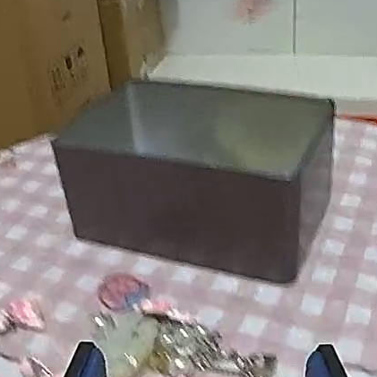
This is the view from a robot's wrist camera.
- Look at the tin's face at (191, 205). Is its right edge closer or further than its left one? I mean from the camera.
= closer
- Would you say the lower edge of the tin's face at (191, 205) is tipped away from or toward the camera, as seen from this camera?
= away
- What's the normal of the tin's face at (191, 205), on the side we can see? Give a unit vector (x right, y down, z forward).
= [-0.41, 0.53, -0.75]
